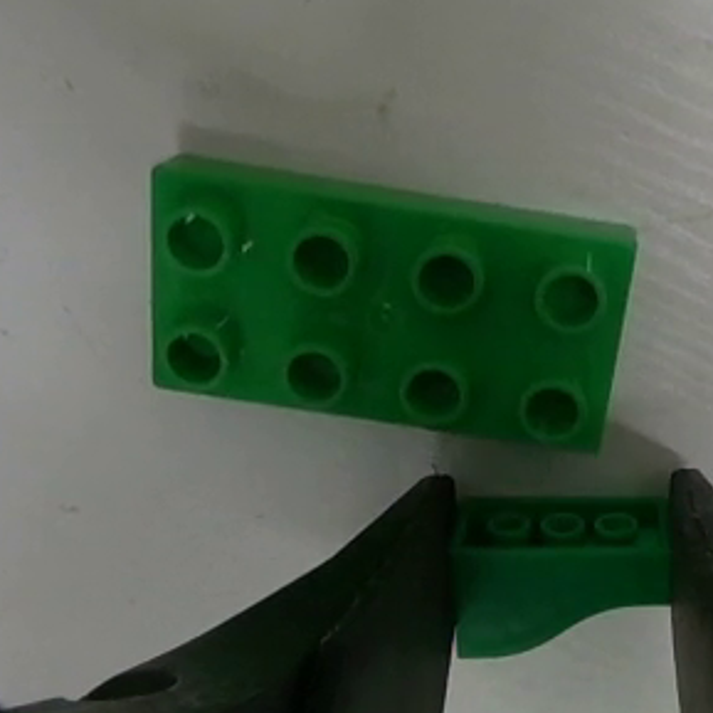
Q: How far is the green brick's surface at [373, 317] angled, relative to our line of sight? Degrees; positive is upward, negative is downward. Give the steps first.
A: Normal (right, down, forward): (-0.23, 0.33, -0.91)
Result: -18
